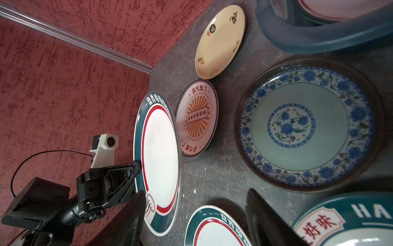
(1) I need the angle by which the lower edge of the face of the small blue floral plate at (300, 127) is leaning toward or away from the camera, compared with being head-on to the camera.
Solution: toward the camera by 9 deg
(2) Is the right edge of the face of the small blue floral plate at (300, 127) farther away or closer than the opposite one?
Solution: closer
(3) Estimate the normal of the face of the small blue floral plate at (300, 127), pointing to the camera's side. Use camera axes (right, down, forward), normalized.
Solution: x=-0.80, y=-0.17, z=-0.58
